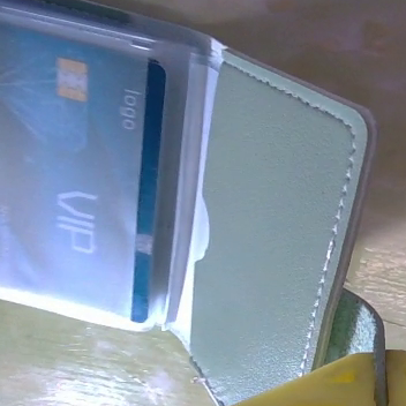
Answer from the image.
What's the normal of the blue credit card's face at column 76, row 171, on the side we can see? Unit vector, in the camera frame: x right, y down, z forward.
x=-0.38, y=0.34, z=-0.86
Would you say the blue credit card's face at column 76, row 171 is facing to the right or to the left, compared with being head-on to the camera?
left
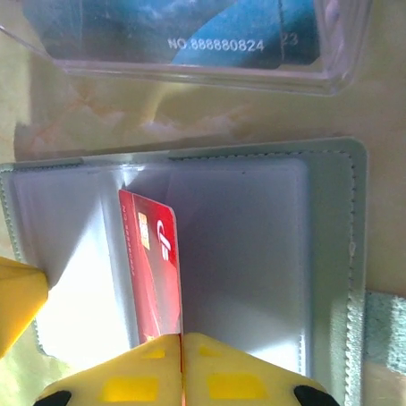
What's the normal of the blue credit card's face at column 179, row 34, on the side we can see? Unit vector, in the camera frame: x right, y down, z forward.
x=-0.37, y=0.89, z=-0.26
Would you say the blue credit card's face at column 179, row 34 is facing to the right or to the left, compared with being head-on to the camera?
left
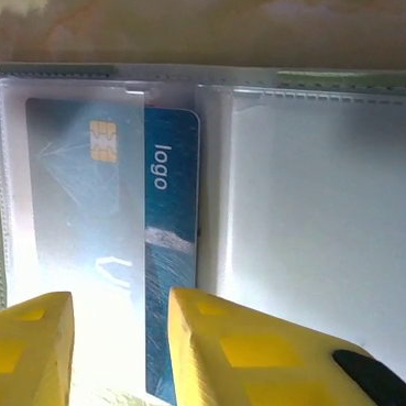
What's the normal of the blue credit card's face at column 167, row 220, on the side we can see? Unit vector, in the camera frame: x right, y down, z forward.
x=-0.41, y=0.33, z=-0.85
